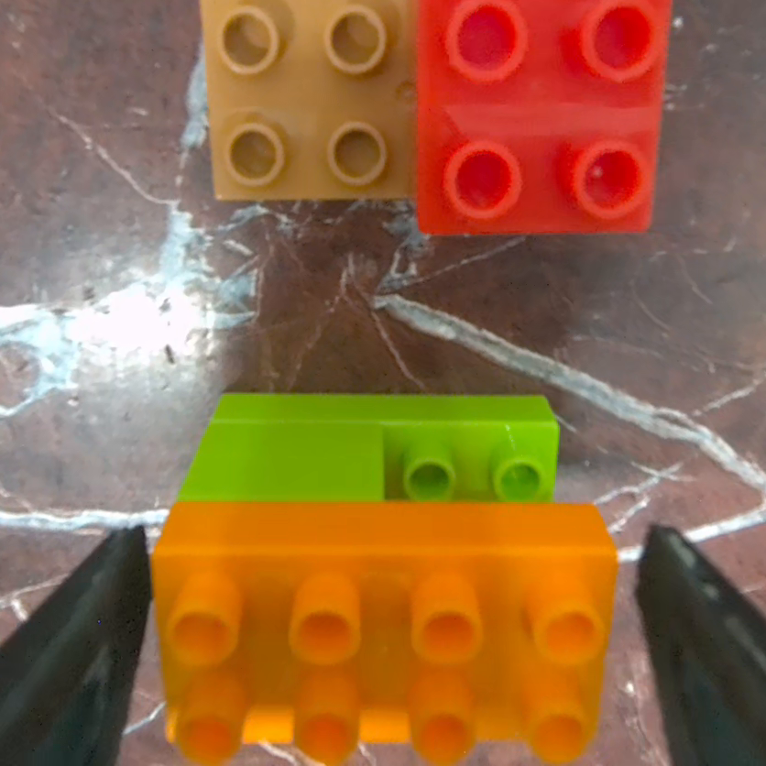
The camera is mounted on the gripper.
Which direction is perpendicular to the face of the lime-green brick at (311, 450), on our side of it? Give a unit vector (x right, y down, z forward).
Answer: (-0.01, -0.83, -0.56)
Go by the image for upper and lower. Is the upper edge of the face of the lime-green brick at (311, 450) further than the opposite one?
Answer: yep
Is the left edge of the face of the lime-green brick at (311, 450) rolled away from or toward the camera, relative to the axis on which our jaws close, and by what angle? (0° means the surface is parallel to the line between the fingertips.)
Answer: away from the camera by 1°
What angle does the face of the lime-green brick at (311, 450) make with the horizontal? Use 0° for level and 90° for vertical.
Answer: 85°
